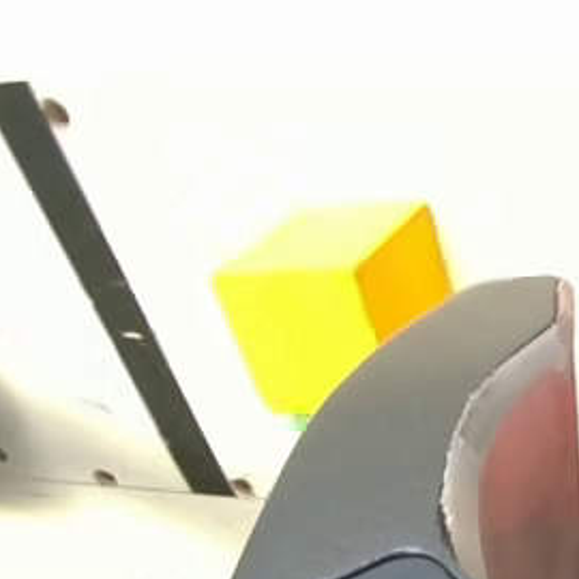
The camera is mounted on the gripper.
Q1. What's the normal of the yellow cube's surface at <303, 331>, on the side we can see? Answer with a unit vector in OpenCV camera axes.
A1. (-0.52, 0.47, -0.72)

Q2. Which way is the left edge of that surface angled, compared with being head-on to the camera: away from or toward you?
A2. Away

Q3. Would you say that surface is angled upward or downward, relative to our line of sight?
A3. Down

